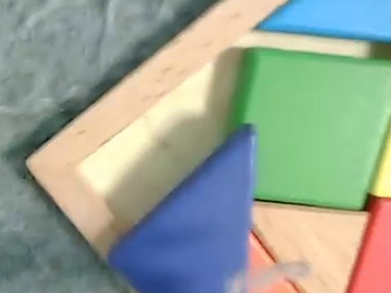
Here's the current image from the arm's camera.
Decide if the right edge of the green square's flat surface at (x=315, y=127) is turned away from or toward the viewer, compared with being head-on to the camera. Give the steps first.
Normal (right, down, forward): x=0.21, y=0.13, z=-0.97
Result: Away

